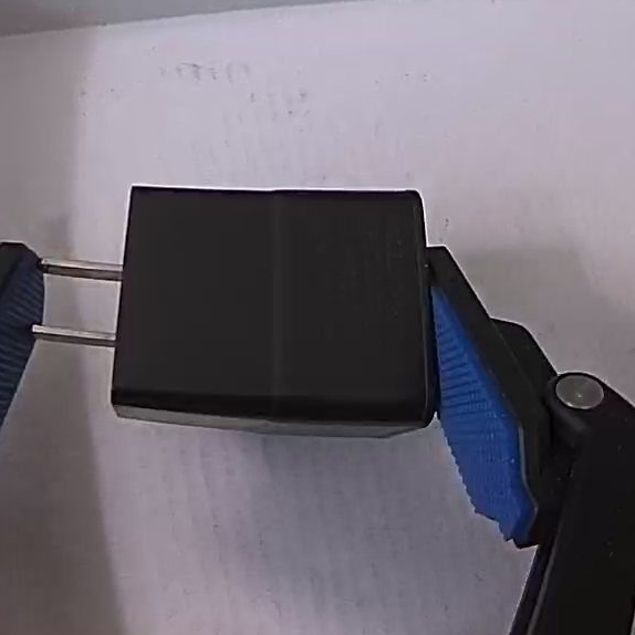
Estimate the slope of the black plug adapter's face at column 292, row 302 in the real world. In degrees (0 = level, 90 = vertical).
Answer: 12°
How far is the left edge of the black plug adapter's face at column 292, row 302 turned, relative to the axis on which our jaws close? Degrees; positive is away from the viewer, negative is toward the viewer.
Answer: 9
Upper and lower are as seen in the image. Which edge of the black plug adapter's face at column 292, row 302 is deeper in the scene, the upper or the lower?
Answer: Upper
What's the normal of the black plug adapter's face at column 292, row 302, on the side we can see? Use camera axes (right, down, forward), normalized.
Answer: [0.00, -0.26, -0.97]
